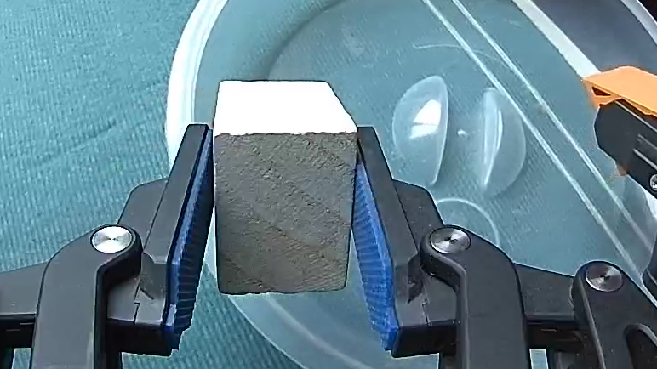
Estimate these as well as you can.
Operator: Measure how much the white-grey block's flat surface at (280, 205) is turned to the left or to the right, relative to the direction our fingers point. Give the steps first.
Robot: Normal (right, down, forward): (0.11, 0.41, -0.90)
Fingers: (-0.10, -0.57, 0.81)
Result: 0°
